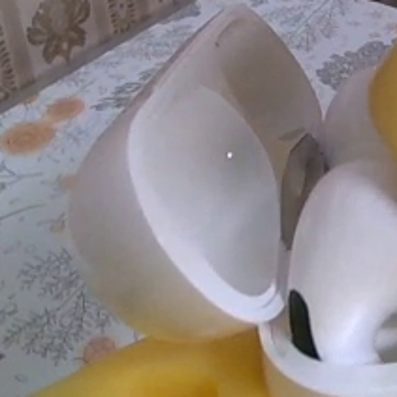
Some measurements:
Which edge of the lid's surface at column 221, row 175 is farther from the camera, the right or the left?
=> right
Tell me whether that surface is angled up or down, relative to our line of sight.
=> up
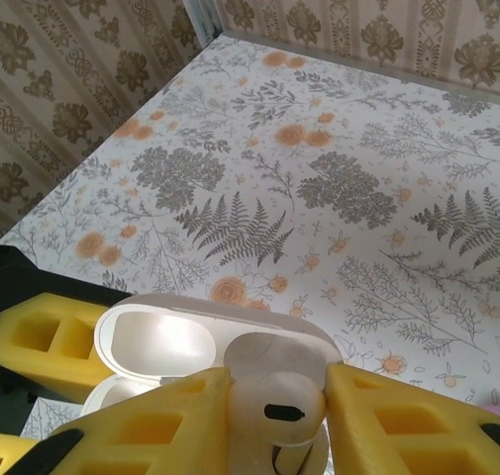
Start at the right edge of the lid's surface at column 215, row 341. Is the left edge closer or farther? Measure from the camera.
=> farther
